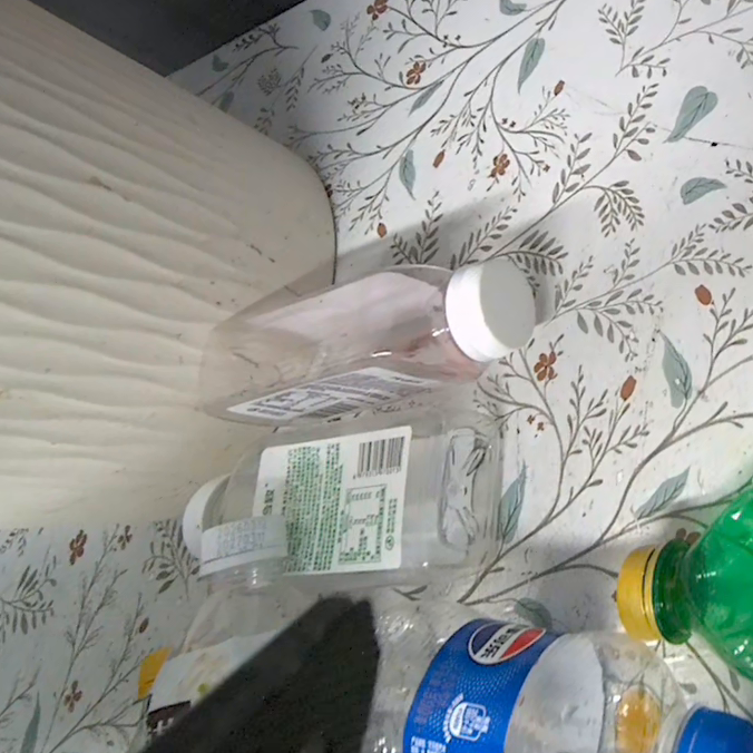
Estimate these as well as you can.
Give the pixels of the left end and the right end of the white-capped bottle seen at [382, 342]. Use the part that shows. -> [198, 389] and [535, 302]
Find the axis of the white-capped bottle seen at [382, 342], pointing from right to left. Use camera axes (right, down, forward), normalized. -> [-0.73, 0.15, 0.66]
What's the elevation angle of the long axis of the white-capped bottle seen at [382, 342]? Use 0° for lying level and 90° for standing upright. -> 6°.
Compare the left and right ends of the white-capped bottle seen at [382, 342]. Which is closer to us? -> Right.
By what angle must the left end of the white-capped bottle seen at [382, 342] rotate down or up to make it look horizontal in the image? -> Turn it up by 14°.
